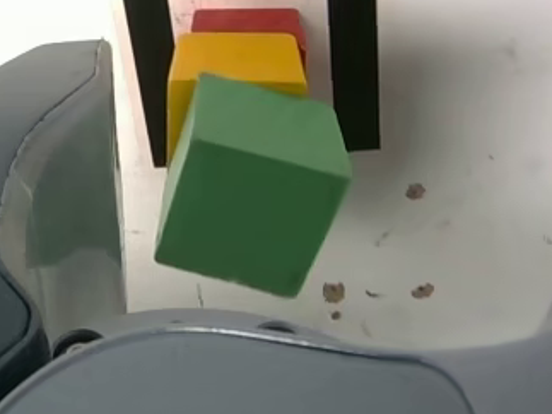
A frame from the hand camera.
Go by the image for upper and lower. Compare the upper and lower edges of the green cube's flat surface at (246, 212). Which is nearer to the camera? upper
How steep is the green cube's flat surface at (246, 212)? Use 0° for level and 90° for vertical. 4°
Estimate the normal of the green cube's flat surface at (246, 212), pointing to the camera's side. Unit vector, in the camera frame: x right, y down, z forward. (-0.01, 0.60, -0.80)
